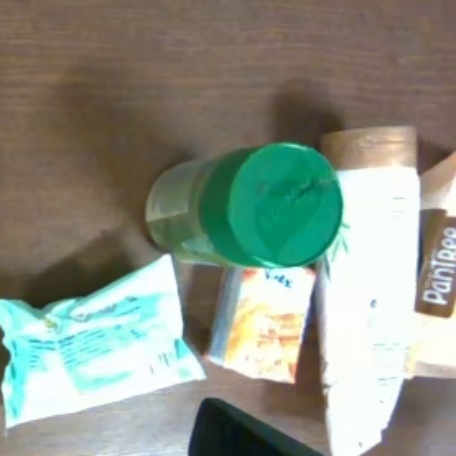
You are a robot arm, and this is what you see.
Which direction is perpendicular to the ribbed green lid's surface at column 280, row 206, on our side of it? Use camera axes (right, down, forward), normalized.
(0.58, -0.01, -0.81)
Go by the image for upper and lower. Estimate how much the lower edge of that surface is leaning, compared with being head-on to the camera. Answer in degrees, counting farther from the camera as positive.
-3
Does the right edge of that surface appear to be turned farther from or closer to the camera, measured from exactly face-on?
Farther from the camera
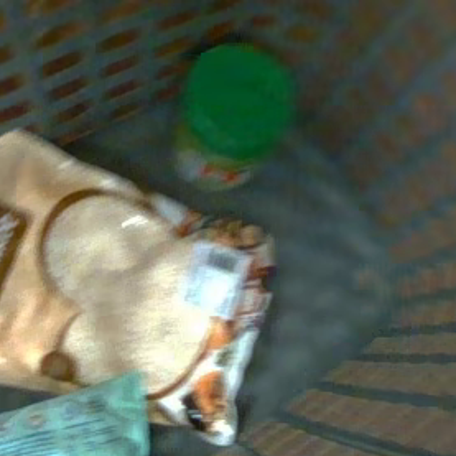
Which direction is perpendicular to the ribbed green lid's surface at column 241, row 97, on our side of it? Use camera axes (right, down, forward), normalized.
(0.20, -0.25, -0.95)
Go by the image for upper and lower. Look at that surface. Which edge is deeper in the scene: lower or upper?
The upper edge
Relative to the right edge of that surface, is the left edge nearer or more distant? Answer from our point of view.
Nearer
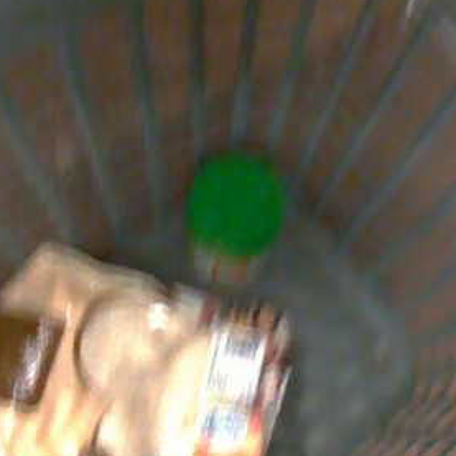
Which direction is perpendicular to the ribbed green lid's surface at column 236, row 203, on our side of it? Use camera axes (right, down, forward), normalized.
(0.06, -0.37, -0.93)
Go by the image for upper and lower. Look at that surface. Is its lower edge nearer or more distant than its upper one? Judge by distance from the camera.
Nearer
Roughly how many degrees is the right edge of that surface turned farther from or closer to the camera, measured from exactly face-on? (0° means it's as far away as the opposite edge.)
Farther from the camera by 5°
